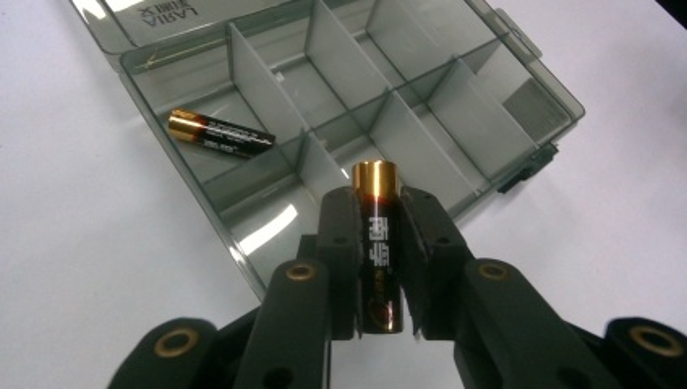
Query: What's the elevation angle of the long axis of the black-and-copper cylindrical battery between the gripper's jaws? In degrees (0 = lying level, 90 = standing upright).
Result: 9°.
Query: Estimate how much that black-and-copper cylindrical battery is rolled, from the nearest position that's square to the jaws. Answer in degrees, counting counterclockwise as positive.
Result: 1
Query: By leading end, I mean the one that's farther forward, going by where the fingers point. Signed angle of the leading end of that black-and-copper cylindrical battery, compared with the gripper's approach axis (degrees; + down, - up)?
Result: -61
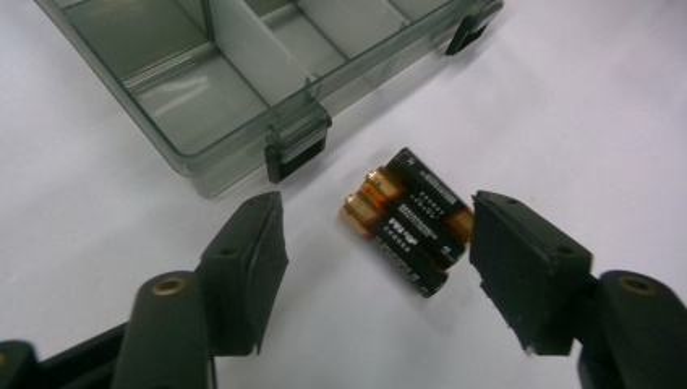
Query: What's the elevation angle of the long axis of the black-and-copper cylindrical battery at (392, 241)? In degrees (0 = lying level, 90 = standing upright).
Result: 3°.
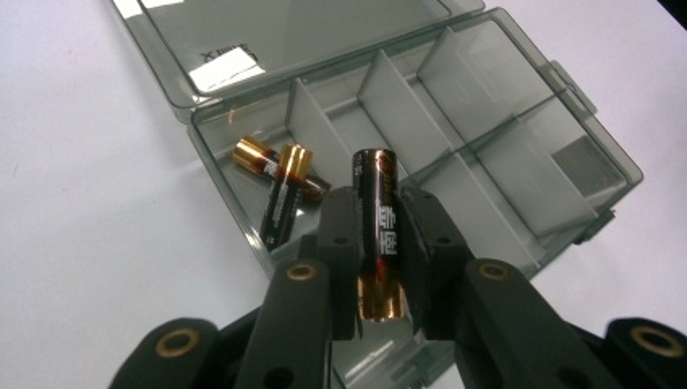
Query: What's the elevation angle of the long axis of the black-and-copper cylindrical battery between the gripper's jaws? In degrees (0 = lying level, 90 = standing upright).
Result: 1°.
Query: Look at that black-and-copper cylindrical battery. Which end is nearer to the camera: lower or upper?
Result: The lower end.
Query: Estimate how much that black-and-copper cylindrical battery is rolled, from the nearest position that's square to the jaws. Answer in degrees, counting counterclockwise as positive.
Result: 0
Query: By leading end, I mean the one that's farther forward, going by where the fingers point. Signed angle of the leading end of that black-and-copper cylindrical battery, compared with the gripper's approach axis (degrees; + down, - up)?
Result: -51
